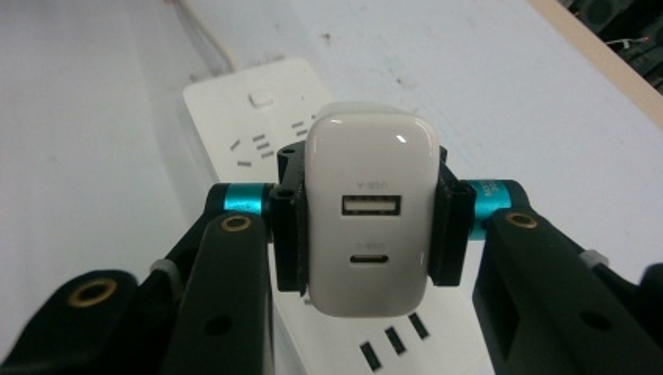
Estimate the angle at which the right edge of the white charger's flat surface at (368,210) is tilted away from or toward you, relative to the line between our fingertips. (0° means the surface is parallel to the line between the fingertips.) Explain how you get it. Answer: Normal (right, down, forward): [-0.01, 0.27, -0.96]
Line between the fingertips: [1.00, 0.01, 0.01]
Result: 1° toward me
